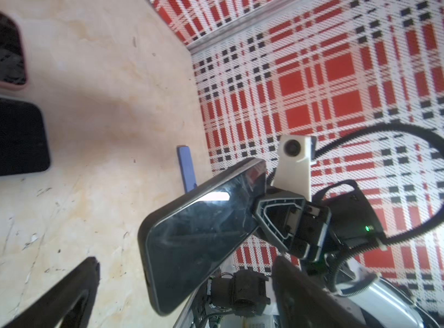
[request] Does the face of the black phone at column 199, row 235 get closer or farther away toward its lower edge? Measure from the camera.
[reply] Farther away.
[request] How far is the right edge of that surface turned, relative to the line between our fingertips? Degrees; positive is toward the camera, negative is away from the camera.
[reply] -41
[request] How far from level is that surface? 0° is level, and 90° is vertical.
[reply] 28°.
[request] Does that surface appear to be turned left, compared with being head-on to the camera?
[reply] No.
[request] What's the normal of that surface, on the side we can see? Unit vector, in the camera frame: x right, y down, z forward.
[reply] [0.79, 0.12, -0.60]
